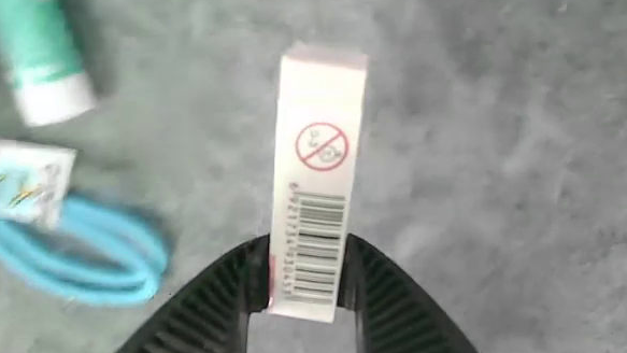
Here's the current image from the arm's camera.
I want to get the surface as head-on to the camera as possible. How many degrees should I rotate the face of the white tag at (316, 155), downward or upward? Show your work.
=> Normal (right, down, forward): (-0.05, 0.52, -0.85)
Result: Turn it 29 deg up
